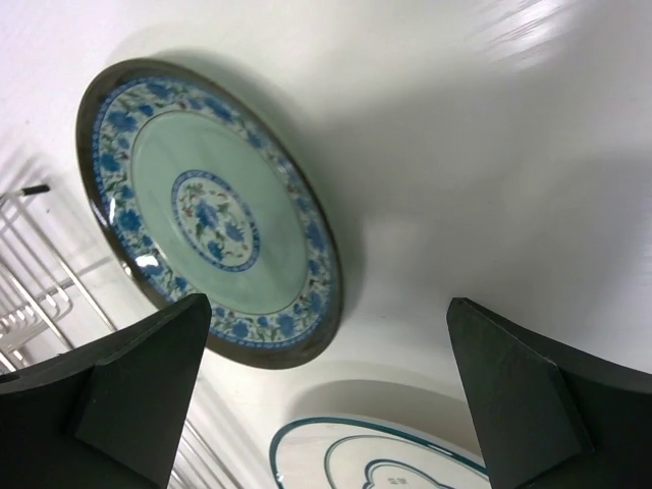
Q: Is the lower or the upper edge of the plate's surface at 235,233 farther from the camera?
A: the lower edge
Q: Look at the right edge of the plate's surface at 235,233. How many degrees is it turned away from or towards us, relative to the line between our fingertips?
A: towards us by 27 degrees
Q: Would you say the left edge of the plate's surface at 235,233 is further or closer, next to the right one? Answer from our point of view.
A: further
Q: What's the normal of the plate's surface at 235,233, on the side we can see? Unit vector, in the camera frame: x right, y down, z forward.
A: [-0.45, 0.43, -0.78]
